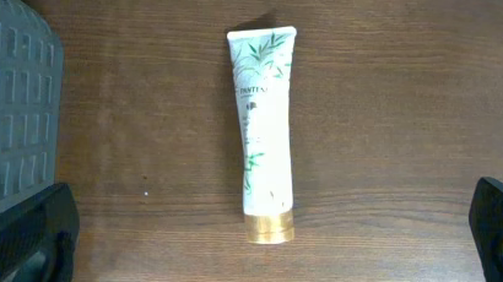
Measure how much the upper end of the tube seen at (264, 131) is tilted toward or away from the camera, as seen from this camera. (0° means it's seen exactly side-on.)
away by 2 deg
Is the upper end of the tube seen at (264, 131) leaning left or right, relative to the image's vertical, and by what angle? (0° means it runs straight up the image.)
left by 2 deg
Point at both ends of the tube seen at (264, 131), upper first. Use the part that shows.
(260, 28) and (268, 243)
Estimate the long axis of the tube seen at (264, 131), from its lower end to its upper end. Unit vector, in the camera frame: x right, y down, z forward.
(-0.04, -1.00, 0.01)
